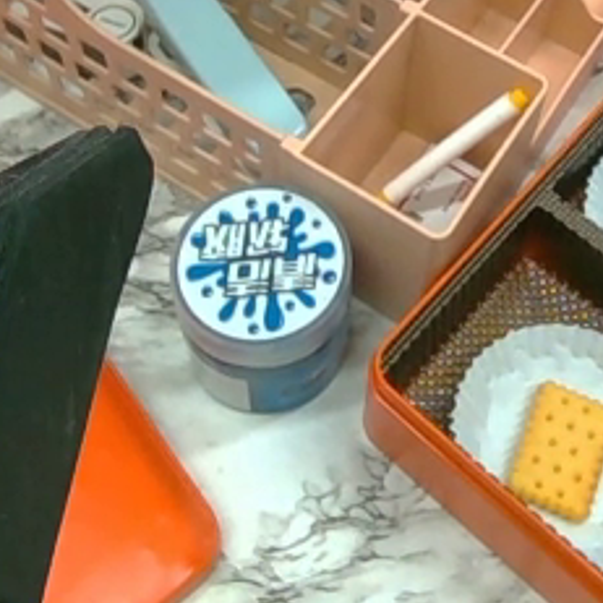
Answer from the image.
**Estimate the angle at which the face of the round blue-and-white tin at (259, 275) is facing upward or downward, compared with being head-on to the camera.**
24° upward

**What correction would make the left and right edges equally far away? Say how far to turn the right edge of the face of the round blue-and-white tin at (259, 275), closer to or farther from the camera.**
turn it 6° farther from the camera

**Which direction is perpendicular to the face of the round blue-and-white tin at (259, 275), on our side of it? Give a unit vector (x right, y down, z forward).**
[-0.06, -0.39, -0.92]

